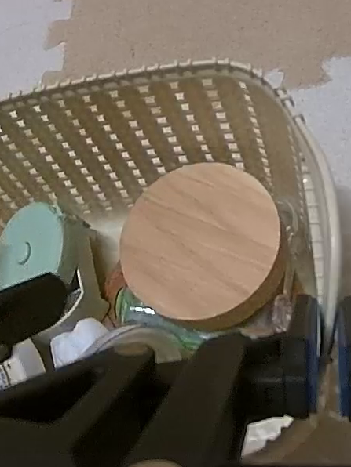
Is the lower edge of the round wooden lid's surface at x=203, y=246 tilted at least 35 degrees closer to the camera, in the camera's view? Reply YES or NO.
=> NO
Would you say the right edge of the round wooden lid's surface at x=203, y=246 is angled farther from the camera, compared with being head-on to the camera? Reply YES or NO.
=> NO
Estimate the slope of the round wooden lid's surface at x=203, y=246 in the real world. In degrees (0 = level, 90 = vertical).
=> 1 degree
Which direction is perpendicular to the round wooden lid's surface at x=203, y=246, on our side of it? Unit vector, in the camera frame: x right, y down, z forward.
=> x=-0.33, y=-0.39, z=-0.86
